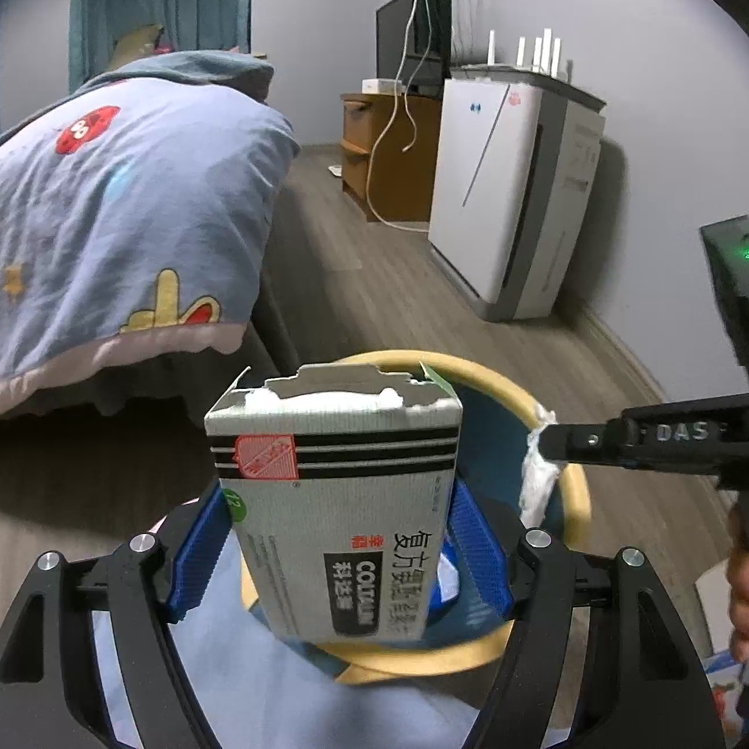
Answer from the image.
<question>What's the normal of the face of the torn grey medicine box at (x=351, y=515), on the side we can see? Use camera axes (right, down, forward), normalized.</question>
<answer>(0.09, 0.26, -0.96)</answer>
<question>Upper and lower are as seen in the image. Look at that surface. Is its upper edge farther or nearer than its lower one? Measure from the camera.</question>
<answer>nearer</answer>
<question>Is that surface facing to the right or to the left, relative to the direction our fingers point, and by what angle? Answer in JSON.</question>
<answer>{"direction": "none", "degrees": 0}</answer>
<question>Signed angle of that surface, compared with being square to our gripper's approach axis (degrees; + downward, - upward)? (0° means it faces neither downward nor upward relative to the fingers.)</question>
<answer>0</answer>
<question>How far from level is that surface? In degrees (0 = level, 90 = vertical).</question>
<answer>60 degrees</answer>
